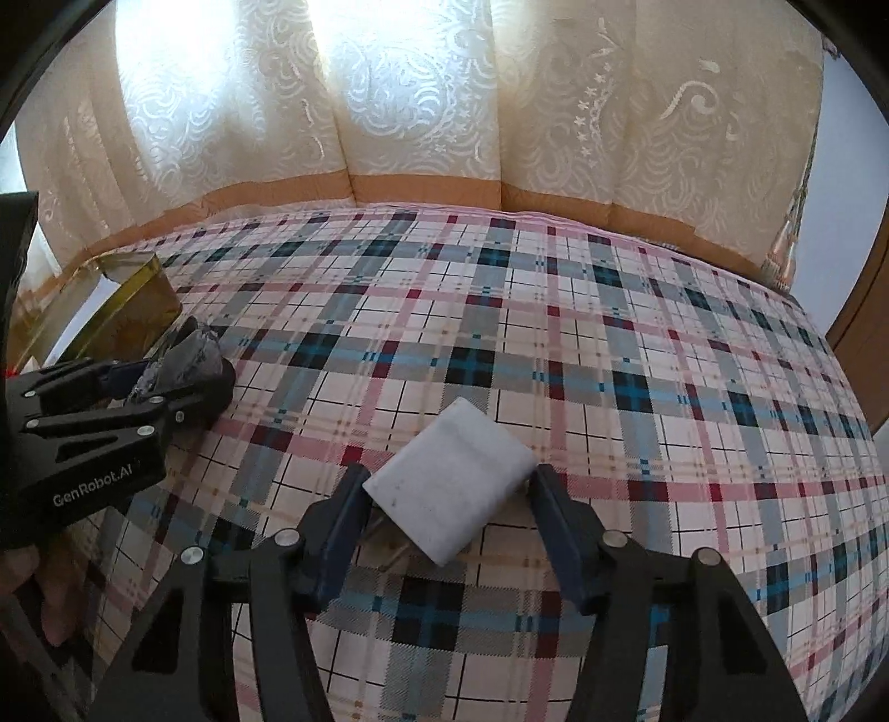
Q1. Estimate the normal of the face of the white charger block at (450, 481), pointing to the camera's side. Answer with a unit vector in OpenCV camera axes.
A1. x=-0.03, y=-0.59, z=-0.81

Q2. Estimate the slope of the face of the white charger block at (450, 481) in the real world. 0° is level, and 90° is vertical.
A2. 6°

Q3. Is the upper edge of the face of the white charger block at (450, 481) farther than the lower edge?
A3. yes

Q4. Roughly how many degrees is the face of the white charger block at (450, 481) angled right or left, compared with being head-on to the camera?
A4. left by 1°

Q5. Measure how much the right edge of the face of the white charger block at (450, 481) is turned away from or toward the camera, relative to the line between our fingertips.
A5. toward by 1°

